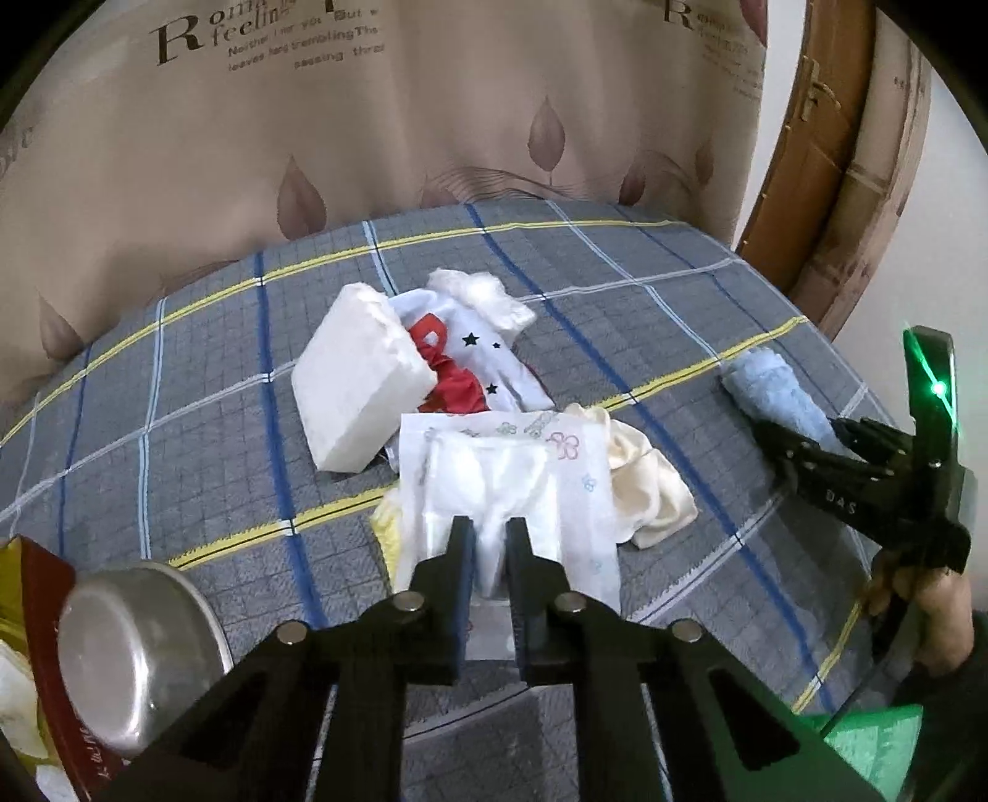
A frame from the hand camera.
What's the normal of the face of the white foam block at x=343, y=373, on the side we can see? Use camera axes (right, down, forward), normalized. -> x=-0.49, y=-0.16, z=-0.86
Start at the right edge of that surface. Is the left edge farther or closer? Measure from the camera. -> farther
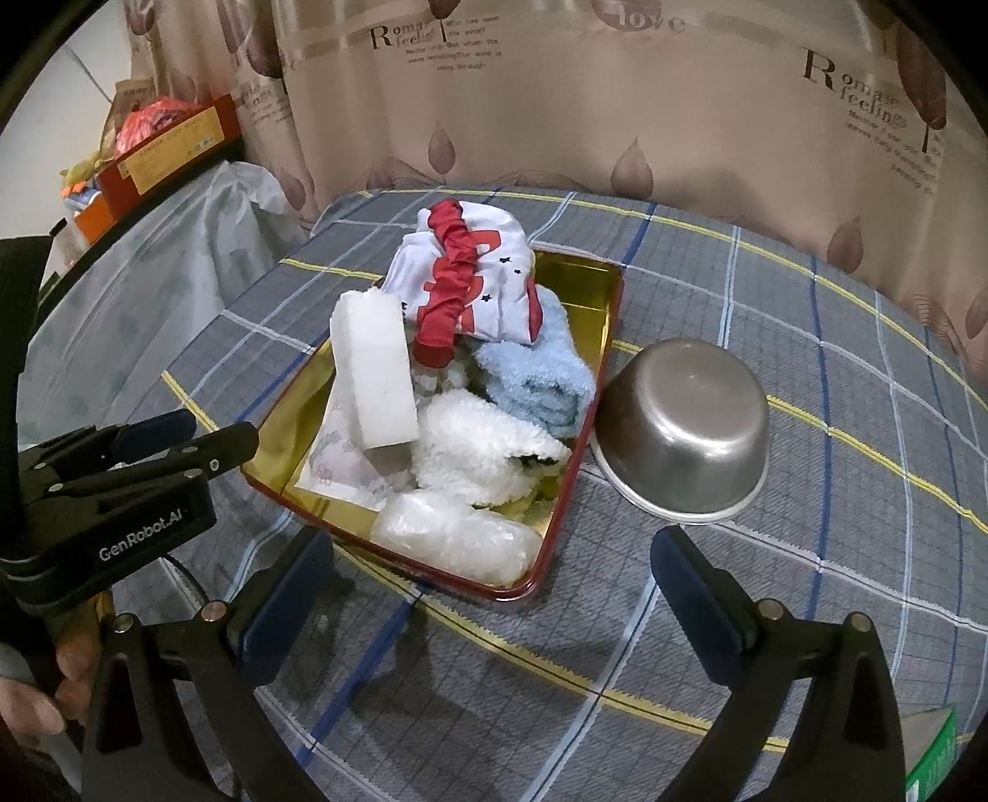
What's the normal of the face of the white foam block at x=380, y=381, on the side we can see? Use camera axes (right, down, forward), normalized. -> x=0.37, y=-0.01, z=-0.93
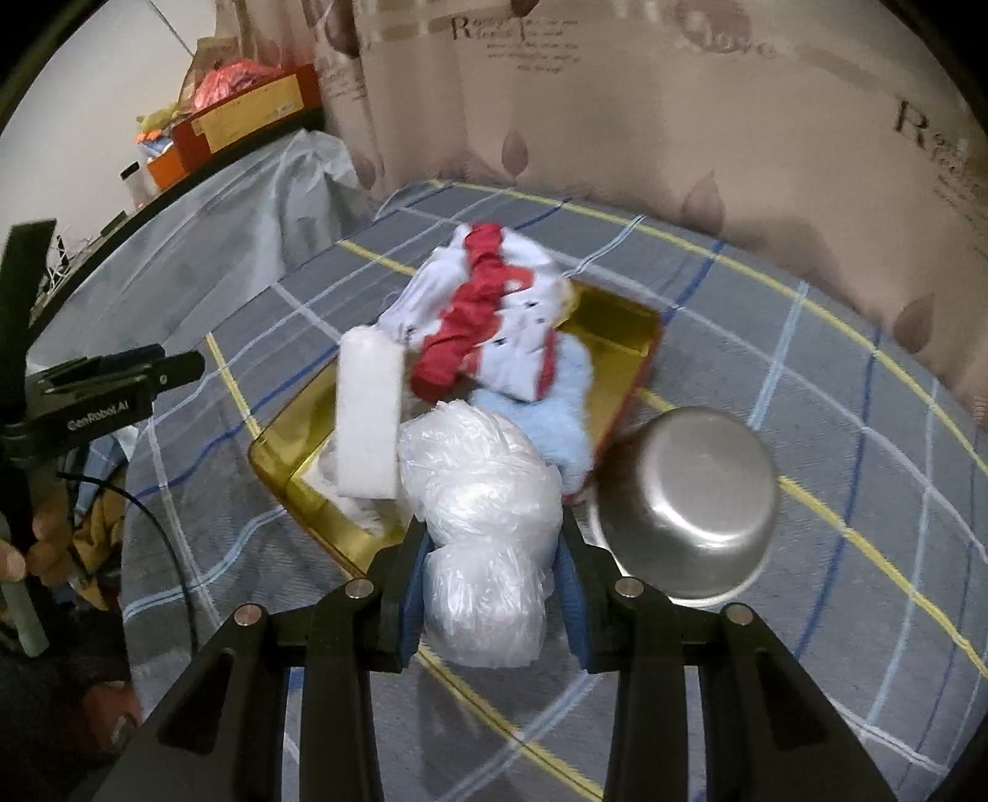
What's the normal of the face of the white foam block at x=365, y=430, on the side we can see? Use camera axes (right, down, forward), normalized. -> x=0.05, y=0.10, z=-0.99
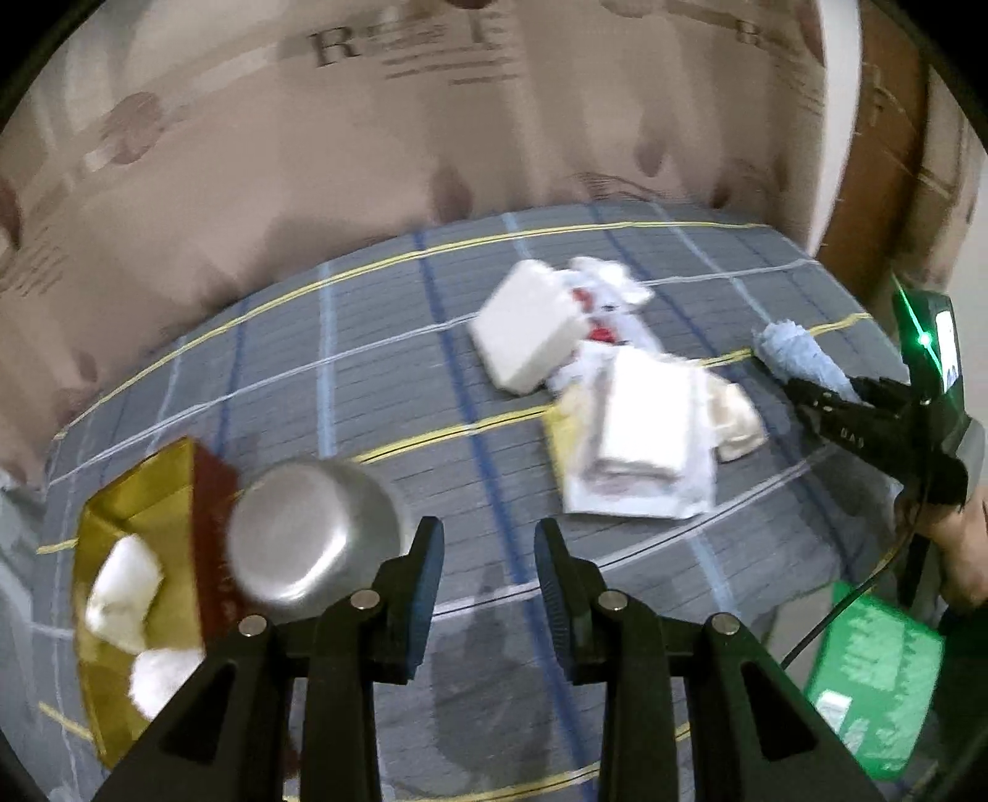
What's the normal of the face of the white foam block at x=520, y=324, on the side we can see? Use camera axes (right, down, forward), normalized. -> x=-0.69, y=-0.18, z=-0.70
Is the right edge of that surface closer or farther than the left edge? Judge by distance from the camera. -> closer
